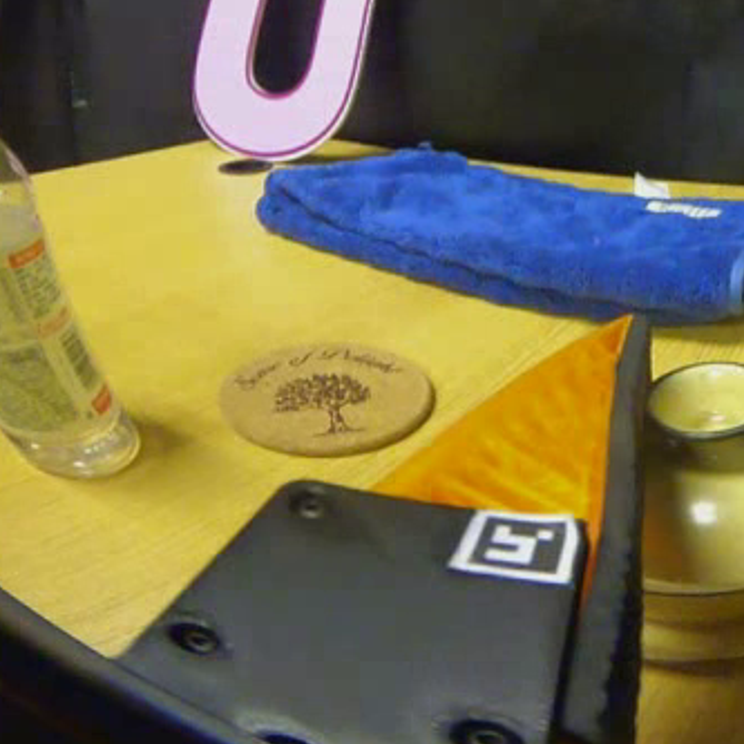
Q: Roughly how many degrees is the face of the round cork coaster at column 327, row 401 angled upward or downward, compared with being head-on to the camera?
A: 53° up
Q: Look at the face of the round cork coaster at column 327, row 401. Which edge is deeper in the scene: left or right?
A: Left
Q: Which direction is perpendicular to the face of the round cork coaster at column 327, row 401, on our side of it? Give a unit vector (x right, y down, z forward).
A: (-0.18, -0.80, -0.57)
